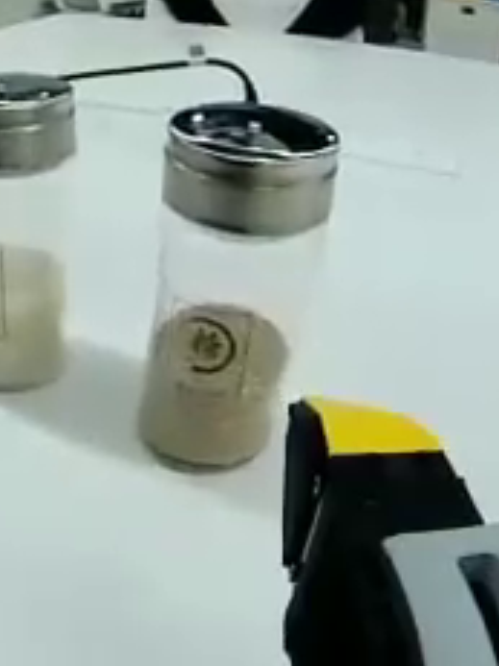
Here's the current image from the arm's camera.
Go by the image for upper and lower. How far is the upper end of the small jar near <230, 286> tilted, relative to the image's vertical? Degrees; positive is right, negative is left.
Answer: 10
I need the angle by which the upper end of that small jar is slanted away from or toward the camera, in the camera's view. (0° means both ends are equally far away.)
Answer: 34° toward the camera.
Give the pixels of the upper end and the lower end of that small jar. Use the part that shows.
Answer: <254, 104> and <189, 465>
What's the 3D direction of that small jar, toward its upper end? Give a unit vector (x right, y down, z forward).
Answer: x=0.16, y=-0.80, z=-0.57
